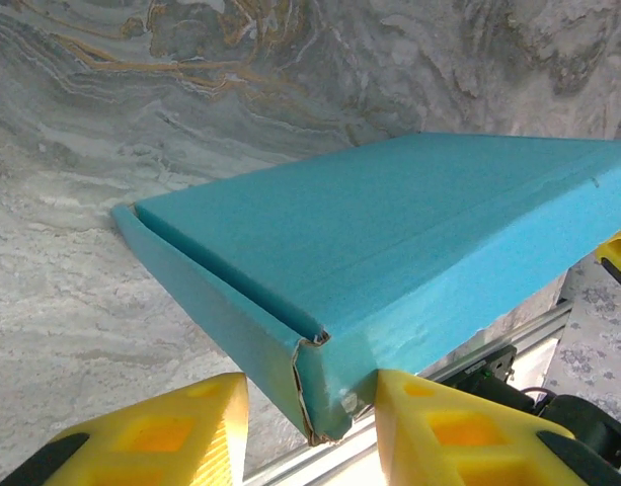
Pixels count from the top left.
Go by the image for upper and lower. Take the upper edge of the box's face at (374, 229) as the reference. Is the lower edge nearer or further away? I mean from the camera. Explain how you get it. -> Normal (right, down, forward): (-0.10, -0.91, -0.41)
Result: Nearer.
